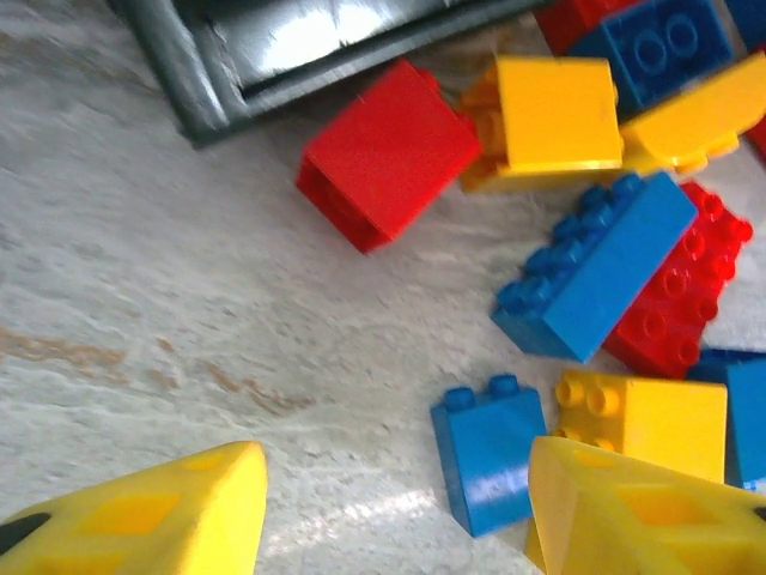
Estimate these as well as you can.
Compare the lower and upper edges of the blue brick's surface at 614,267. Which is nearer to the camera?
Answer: the lower edge
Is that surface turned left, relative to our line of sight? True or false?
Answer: false
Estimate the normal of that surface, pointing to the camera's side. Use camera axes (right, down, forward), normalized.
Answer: x=0.21, y=-0.08, z=-0.97
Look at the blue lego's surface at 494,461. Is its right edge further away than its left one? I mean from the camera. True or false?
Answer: true
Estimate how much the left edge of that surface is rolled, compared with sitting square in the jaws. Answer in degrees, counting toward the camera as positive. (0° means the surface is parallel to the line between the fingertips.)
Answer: 14
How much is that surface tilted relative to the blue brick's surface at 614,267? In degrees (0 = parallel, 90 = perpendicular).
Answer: 0°
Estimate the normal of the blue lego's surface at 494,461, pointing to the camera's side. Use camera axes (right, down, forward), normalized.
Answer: x=0.22, y=-0.08, z=-0.97
